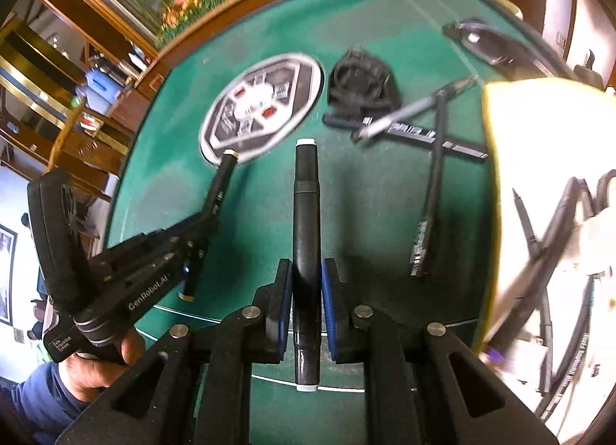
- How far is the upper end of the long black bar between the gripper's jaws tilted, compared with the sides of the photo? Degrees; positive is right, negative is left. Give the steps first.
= Ends: upper (306, 139); lower (307, 391)
Result: 0
